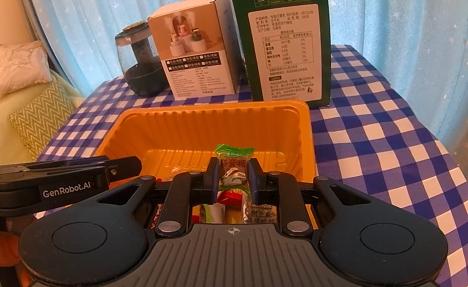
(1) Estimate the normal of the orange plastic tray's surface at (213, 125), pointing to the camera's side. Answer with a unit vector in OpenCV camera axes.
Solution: [-0.21, 0.58, -0.79]
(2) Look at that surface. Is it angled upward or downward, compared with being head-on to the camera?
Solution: Down.
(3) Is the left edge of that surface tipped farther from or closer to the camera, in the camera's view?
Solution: Farther.
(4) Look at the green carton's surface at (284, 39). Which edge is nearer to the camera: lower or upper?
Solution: Upper.
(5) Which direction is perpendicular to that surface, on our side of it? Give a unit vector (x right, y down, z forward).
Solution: [-0.02, 0.70, -0.71]
